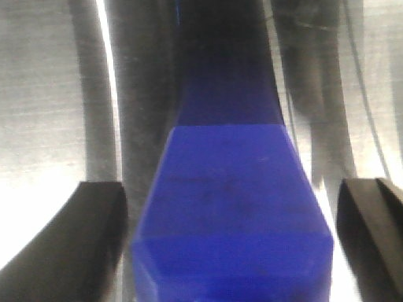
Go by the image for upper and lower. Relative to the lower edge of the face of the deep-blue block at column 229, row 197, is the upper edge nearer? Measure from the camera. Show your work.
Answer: Normal (right, down, forward): x=-0.04, y=-0.90, z=-0.43
Result: no
